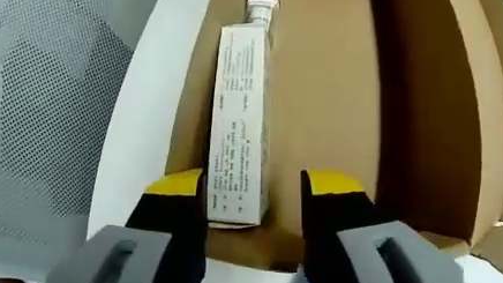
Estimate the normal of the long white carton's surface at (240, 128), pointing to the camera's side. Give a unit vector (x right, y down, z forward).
[-0.08, -0.14, -0.99]
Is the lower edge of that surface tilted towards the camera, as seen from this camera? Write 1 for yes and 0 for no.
1
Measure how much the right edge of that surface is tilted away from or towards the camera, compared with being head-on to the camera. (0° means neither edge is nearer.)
Towards the camera by 7 degrees.
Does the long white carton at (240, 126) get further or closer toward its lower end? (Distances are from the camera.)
Closer.
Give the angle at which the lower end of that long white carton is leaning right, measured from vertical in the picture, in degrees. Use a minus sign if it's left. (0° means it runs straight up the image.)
-3
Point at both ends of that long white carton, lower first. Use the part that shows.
(236, 227) and (246, 24)
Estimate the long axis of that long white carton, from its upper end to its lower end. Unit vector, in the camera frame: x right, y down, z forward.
[-0.04, 0.99, -0.13]
